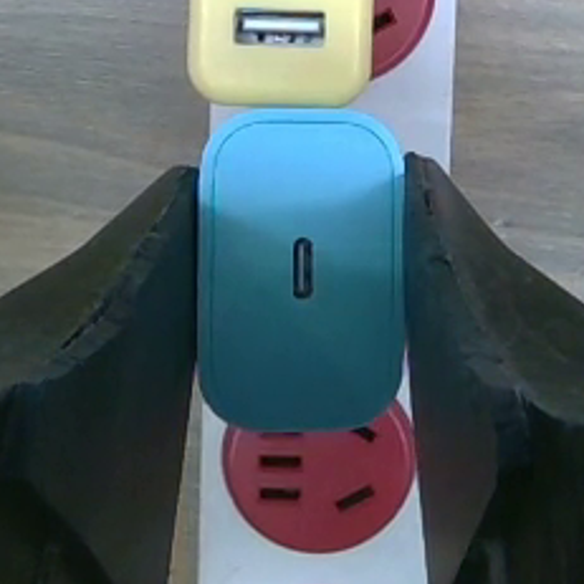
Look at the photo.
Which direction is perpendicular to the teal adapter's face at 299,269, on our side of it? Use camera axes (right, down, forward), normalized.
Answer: [-0.01, 0.22, -0.98]
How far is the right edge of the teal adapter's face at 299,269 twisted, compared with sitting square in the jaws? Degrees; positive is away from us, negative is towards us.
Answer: 2
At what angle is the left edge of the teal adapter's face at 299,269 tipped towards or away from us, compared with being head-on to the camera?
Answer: 0 deg
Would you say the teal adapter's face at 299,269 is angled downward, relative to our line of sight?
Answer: yes
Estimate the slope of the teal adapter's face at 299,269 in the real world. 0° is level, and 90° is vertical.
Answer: 4 deg
